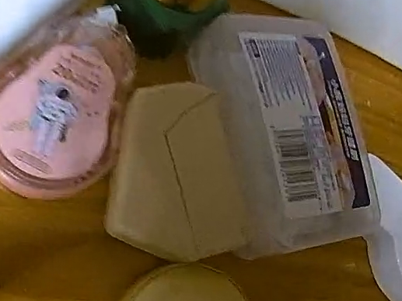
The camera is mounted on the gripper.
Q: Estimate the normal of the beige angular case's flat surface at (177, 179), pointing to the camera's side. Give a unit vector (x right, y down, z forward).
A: (0.31, -0.23, -0.92)
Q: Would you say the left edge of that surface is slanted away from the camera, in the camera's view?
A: no
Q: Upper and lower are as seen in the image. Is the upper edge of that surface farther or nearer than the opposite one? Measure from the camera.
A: farther
